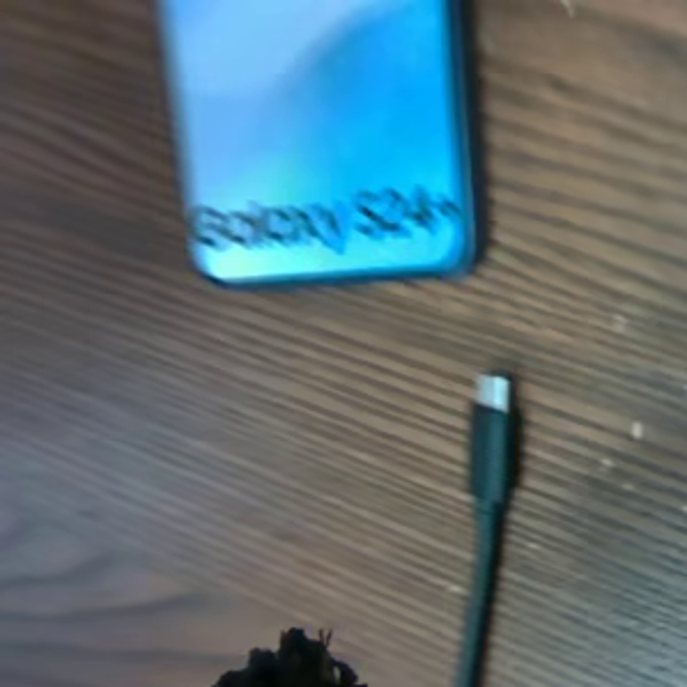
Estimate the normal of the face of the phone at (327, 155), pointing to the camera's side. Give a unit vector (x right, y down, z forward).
[-0.67, 0.07, -0.74]
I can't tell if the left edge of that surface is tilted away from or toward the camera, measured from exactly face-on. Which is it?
away
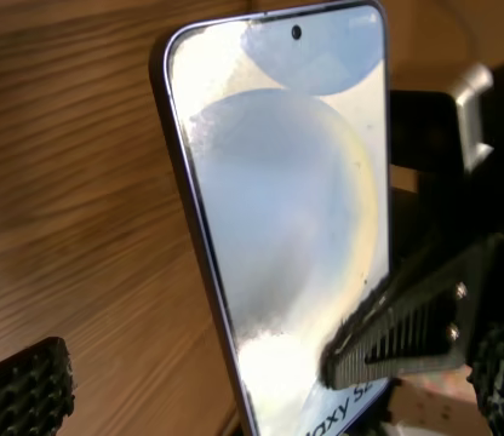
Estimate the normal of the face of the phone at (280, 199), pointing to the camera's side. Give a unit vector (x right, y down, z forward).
[0.61, 0.21, -0.76]
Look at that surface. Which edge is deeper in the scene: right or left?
right
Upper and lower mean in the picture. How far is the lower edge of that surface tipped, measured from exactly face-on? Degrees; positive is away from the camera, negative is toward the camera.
14
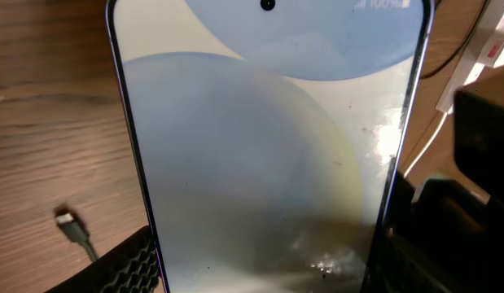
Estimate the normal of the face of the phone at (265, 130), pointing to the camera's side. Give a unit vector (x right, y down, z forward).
[-0.01, 0.39, -0.92]
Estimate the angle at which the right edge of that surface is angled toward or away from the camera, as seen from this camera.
3 degrees away
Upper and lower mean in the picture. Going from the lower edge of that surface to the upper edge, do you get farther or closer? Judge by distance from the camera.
closer
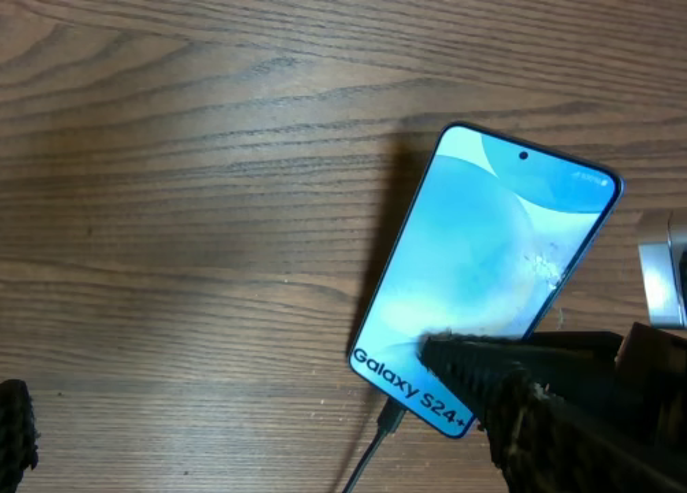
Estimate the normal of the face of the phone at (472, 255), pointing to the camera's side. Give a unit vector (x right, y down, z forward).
[-0.37, 0.32, -0.87]
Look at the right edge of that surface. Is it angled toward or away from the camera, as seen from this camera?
toward
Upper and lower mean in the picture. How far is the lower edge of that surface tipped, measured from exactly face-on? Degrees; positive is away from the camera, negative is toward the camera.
20
